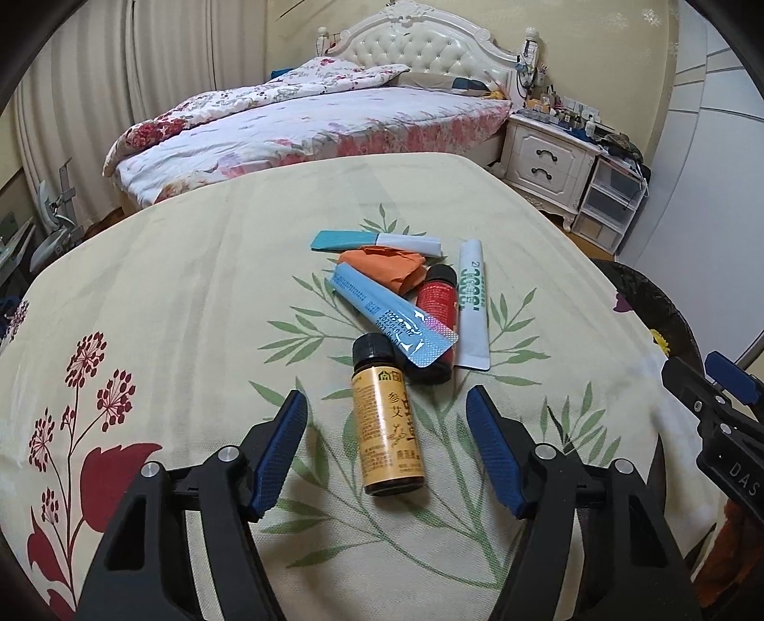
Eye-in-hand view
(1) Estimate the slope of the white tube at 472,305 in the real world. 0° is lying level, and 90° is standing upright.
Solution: 11 degrees
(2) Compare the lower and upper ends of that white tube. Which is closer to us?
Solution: the lower end
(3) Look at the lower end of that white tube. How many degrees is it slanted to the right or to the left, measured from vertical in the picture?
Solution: 2 degrees to the right
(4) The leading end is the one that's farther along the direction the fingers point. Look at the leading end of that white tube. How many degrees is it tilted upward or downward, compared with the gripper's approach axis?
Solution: 46 degrees upward
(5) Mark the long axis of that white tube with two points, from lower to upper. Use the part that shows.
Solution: 472,371 and 469,240
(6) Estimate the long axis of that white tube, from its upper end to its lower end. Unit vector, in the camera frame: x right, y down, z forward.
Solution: [-0.14, 0.85, -0.51]
